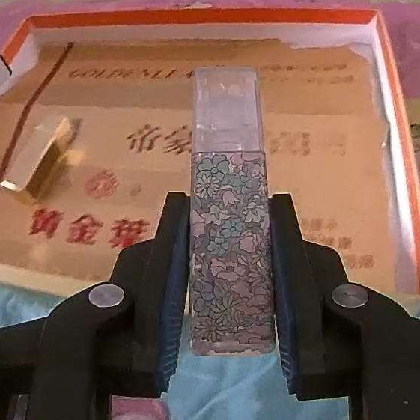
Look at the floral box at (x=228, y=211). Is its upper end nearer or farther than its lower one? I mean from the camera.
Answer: Farther.
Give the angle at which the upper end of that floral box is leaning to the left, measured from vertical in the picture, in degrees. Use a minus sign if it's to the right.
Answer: 3
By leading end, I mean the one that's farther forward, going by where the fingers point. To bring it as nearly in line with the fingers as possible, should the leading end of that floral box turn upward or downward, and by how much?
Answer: Turn it downward by 38 deg.
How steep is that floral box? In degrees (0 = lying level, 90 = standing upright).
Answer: 10 deg.
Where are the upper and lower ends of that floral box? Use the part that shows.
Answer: (x=222, y=67) and (x=234, y=355)
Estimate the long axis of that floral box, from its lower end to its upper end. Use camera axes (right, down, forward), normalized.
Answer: x=-0.02, y=-0.93, z=0.38
